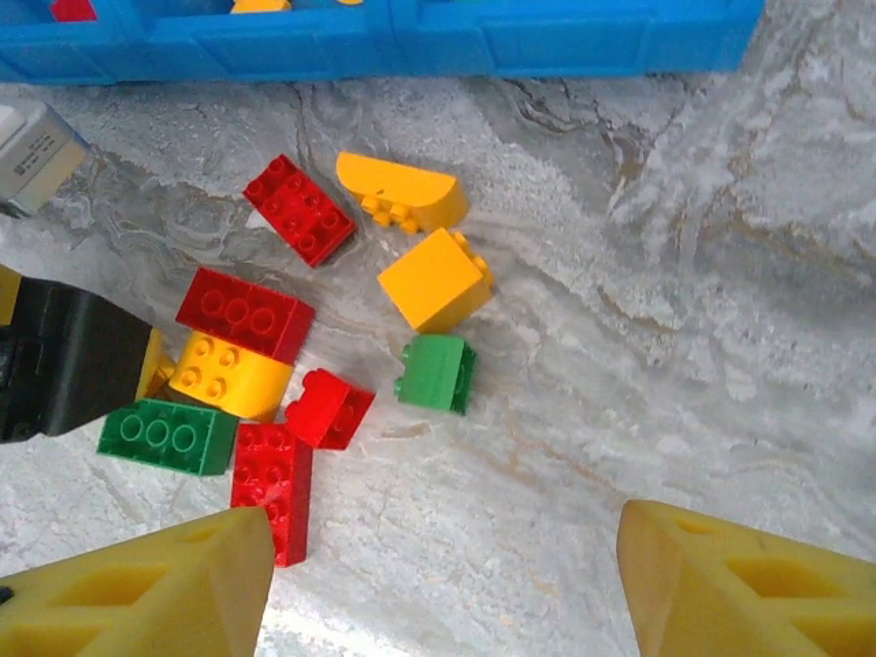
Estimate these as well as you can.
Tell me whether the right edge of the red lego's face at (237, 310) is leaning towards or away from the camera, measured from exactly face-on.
towards
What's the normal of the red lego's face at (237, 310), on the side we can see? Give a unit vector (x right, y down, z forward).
(-0.24, -0.18, -0.95)
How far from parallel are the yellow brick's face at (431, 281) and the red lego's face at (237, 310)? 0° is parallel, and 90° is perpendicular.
3°
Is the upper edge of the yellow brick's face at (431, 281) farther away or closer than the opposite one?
farther away
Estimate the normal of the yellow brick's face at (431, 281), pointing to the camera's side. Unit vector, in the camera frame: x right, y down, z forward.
(-0.23, -0.24, -0.94)
